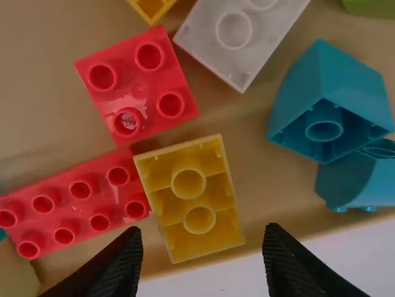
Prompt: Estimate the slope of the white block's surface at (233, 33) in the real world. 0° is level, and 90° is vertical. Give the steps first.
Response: Normal (right, down, forward): (0.09, 0.29, -0.95)
Up: (0.08, 0.27, -0.96)
Result: 2 deg

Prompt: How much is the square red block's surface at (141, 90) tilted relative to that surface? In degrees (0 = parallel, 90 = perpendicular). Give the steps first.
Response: Normal (right, down, forward): (0.08, 0.28, -0.96)
Other normal: (0.09, 0.29, -0.95)
Result: 1 deg

